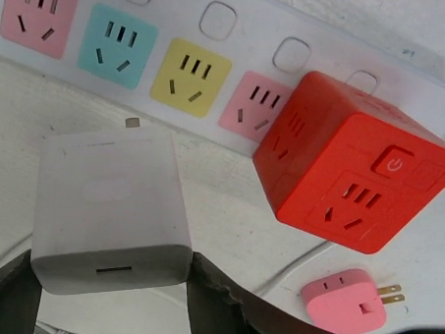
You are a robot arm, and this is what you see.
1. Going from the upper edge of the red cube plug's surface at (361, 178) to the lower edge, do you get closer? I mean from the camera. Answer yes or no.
No.
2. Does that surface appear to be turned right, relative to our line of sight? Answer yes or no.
Yes.
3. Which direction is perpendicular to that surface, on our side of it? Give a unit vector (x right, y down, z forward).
[0.11, 0.48, -0.87]
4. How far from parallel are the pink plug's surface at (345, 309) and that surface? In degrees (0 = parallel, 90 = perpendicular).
2 degrees.
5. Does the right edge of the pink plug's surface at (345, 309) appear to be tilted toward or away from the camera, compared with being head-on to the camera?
Away.
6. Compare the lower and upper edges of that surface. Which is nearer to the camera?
The upper edge.
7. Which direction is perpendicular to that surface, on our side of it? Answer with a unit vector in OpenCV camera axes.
[0.13, 0.46, -0.88]
